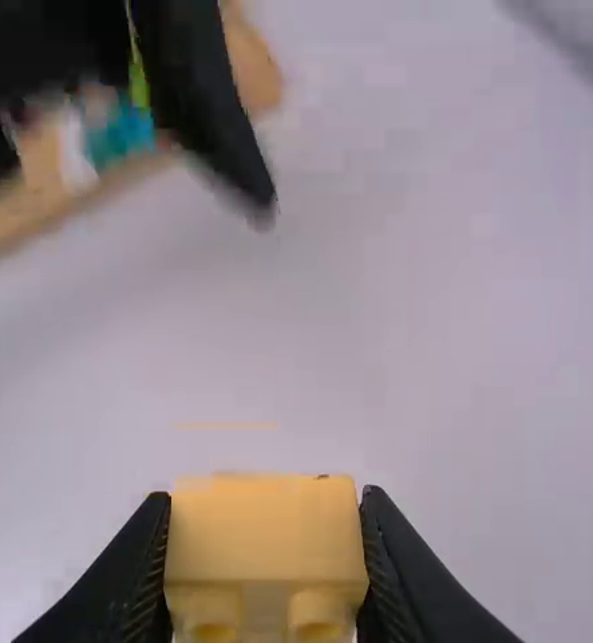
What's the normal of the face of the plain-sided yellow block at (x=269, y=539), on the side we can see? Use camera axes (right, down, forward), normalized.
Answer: (0.01, -0.71, -0.70)
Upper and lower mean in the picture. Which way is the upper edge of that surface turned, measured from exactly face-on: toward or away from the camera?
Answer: Away
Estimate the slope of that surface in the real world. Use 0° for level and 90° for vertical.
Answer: 26°
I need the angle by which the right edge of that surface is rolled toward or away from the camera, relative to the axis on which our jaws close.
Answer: 1° toward
